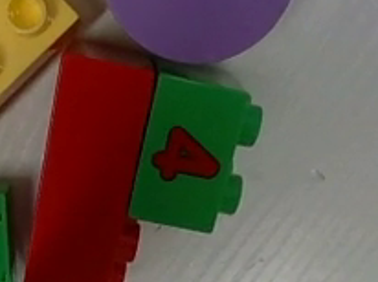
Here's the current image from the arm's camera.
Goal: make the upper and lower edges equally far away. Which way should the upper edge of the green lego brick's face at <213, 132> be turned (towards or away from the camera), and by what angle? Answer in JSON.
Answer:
{"turn": "away", "degrees": 14}
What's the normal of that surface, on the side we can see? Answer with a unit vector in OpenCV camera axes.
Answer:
(0.10, 0.25, -0.96)
